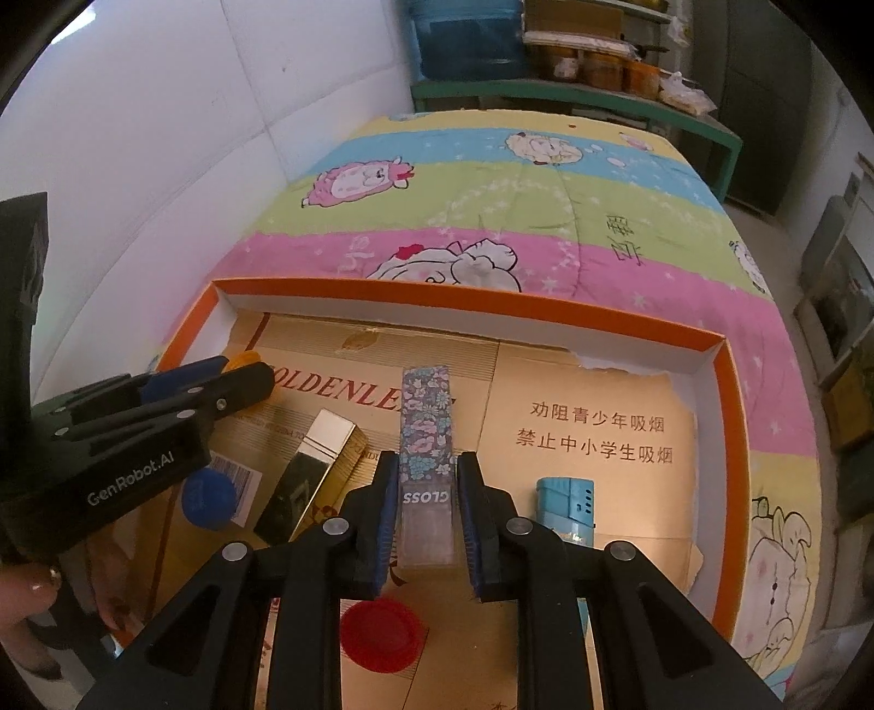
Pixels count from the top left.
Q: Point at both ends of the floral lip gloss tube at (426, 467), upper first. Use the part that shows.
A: (428, 365) and (424, 568)
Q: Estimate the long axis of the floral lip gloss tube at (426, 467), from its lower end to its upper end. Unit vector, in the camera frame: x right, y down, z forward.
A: (0.01, -0.80, 0.60)
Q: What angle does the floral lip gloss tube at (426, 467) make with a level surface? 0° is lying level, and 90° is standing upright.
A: 2°
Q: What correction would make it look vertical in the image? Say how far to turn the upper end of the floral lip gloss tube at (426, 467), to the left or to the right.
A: turn it 1° left
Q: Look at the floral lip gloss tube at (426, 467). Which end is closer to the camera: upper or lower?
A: lower
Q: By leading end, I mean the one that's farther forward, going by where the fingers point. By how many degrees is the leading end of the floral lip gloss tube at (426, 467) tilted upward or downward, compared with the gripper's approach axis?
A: 41° up
